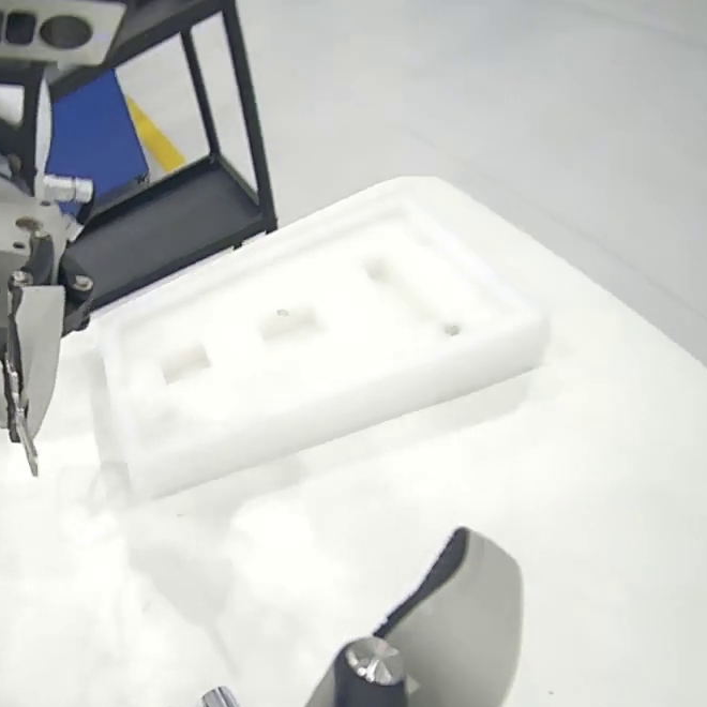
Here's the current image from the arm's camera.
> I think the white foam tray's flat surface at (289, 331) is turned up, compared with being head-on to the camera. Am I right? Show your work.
Normal (right, down, forward): (-0.05, -0.73, -0.68)
Result: Yes.
